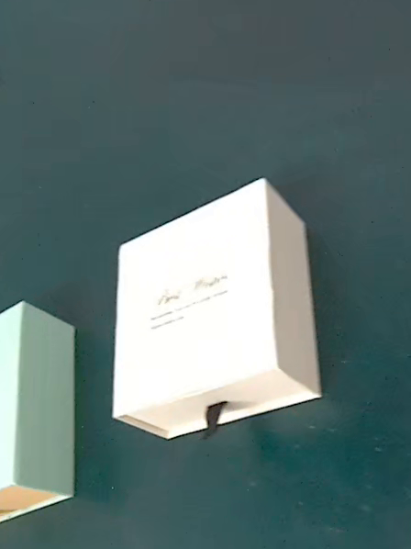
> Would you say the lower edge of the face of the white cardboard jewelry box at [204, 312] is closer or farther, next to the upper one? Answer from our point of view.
closer
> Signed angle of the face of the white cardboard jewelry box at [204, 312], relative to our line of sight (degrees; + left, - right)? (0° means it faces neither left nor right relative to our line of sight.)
35
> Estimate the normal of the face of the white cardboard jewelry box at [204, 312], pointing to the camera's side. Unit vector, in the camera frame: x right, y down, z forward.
(-0.52, -0.47, -0.71)
